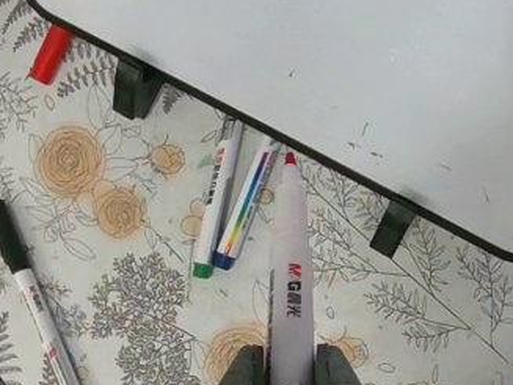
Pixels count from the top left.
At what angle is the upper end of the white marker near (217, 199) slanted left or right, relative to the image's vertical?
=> 13° right
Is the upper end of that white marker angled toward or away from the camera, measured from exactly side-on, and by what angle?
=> 4° away
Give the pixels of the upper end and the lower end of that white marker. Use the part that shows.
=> (236, 119) and (198, 278)
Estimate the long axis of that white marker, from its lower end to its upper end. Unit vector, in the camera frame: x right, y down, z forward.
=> [0.23, -0.97, 0.10]
